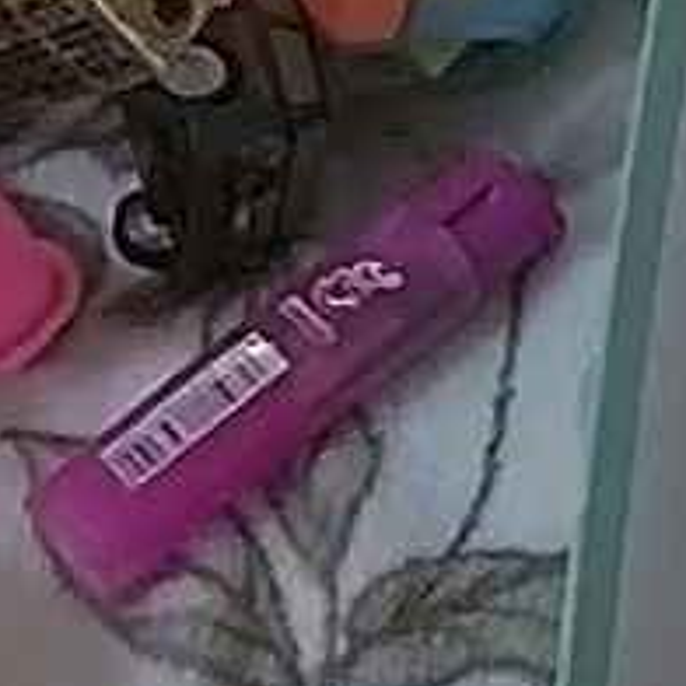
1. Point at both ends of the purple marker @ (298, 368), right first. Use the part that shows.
(541, 174) and (59, 568)
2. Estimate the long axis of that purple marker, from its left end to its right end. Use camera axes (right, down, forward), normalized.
x=0.76, y=-0.61, z=0.23
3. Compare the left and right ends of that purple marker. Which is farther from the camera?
Right
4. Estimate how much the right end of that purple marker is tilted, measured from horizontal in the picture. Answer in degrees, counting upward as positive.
39
